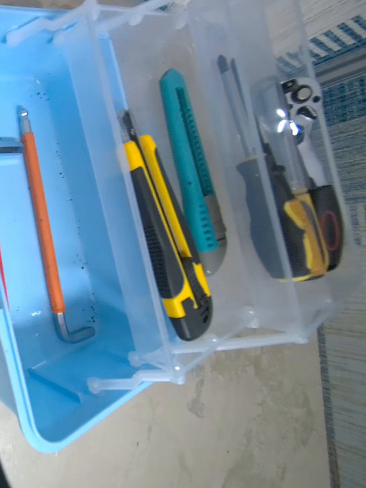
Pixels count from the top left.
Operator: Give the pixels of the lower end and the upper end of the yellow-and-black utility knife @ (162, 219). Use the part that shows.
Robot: (203, 339) and (125, 110)
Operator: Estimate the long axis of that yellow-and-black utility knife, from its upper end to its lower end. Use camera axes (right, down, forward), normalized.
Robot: x=0.26, y=0.94, z=0.20
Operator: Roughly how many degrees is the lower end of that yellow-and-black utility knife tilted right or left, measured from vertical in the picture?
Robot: 19 degrees right
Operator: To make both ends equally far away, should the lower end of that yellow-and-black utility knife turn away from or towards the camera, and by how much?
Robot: Turn it 8 degrees towards the camera
